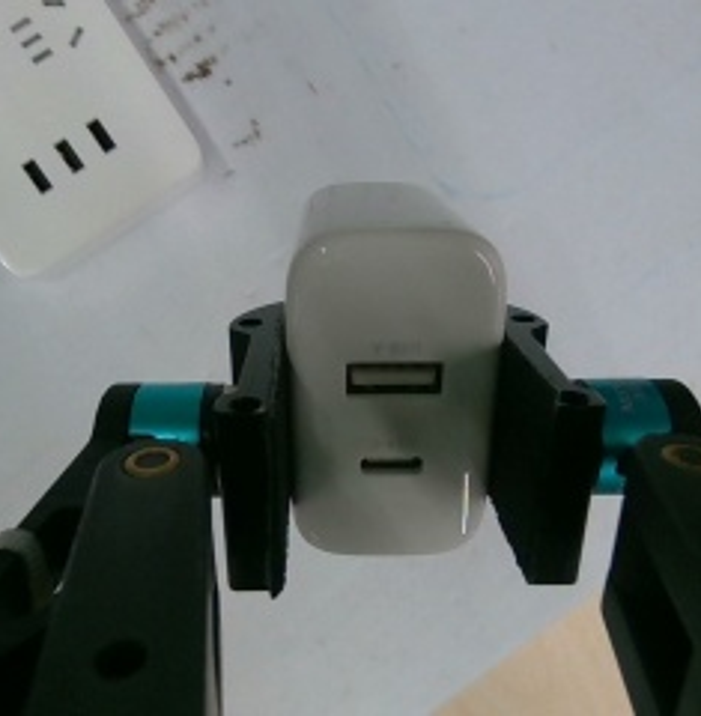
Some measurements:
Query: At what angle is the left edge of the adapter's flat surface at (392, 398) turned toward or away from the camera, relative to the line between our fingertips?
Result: 0°
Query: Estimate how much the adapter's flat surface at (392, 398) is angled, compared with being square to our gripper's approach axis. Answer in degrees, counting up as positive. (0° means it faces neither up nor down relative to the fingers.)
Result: 0
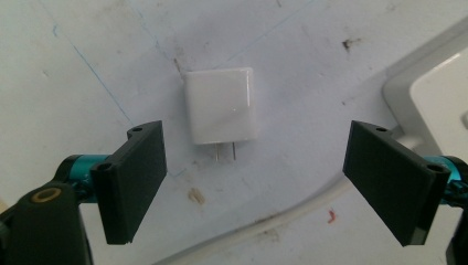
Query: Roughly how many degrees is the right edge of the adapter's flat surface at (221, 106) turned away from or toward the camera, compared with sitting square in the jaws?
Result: 1° toward
